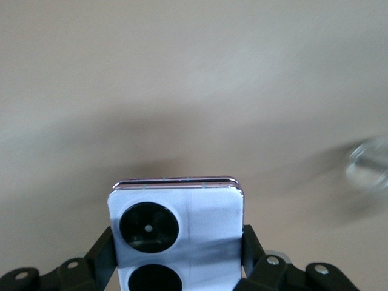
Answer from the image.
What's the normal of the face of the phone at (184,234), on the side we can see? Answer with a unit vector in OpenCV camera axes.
(0.02, 0.25, -0.97)

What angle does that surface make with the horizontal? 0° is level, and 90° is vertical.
4 degrees

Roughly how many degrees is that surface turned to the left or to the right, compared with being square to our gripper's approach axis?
1 degree to the right

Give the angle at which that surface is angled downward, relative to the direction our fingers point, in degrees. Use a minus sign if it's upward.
8

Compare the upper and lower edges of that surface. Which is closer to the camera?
the upper edge

